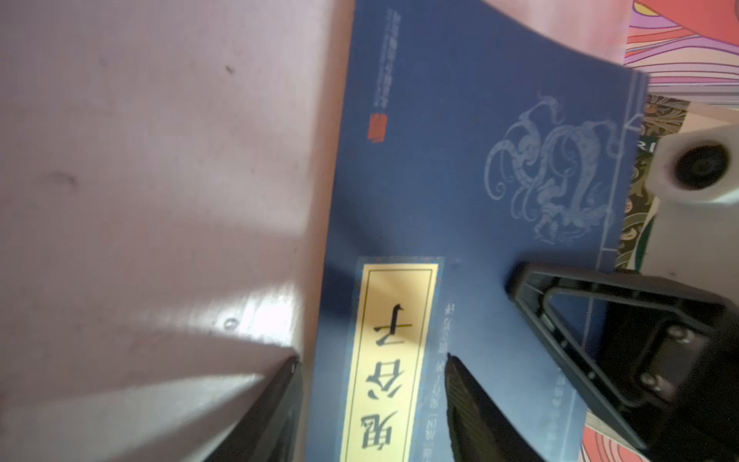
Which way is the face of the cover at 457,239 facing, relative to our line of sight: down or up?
down

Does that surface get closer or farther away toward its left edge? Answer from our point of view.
closer

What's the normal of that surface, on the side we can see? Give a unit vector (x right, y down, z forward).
(0.31, 0.19, -0.93)

